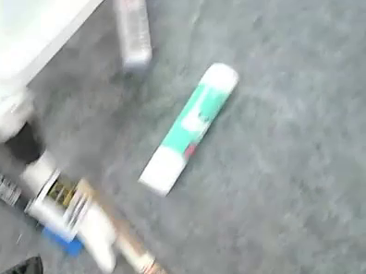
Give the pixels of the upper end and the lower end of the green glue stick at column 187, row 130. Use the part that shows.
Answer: column 228, row 66 and column 151, row 189
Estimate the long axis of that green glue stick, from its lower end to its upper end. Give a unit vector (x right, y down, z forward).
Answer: [0.49, -0.81, 0.32]
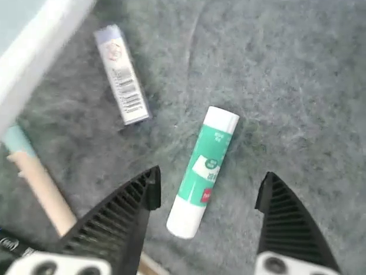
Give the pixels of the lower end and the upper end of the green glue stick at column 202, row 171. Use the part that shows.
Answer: column 178, row 237 and column 224, row 109
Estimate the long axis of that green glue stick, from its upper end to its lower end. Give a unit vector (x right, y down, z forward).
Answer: [-0.34, 0.94, -0.05]
